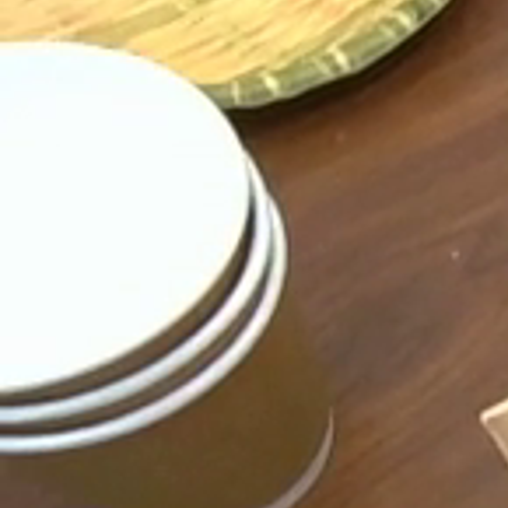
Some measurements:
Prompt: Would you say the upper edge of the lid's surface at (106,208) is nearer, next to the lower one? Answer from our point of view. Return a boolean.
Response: false

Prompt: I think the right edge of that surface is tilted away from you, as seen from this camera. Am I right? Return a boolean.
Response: false

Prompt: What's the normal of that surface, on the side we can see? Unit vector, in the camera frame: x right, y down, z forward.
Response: [-0.27, -0.51, -0.82]

